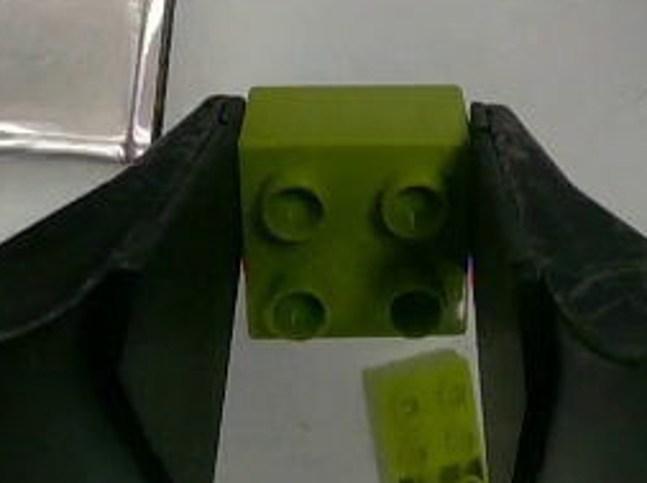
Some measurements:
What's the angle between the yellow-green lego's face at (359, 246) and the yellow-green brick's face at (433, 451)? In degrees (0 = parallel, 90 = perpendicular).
31°
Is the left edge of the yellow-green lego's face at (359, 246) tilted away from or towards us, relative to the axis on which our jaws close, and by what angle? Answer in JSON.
{"direction": "towards", "degrees": 4}
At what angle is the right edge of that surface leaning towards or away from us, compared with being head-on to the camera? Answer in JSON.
{"direction": "away", "degrees": 2}
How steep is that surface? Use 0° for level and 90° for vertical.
31°
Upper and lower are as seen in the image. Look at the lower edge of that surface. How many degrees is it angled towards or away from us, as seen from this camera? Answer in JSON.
{"direction": "away", "degrees": 36}
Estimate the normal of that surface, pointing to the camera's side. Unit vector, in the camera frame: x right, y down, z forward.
[-0.01, 0.59, -0.81]
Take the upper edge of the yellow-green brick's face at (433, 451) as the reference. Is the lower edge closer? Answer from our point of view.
Nope
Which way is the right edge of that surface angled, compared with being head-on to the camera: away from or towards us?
Away
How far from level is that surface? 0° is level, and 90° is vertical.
2°
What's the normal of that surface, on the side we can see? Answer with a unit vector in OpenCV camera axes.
[0.20, 0.13, -0.97]
